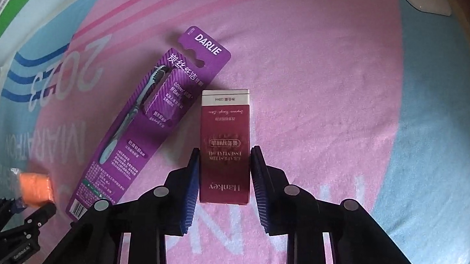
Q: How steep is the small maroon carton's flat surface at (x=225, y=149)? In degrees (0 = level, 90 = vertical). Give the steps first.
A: Normal (right, down, forward): x=-0.08, y=-0.09, z=-0.99
Up: x=-0.16, y=-0.14, z=-0.98
Result: 6°
